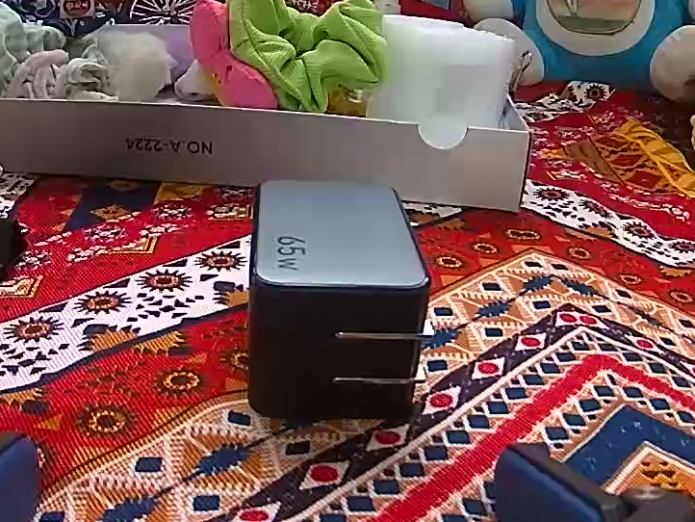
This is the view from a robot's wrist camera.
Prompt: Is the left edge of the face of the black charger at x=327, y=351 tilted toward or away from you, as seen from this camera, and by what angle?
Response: 5 deg toward

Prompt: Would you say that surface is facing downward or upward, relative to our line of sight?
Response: down

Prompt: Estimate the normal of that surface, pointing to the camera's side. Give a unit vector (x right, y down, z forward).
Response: (0.11, 0.39, -0.92)

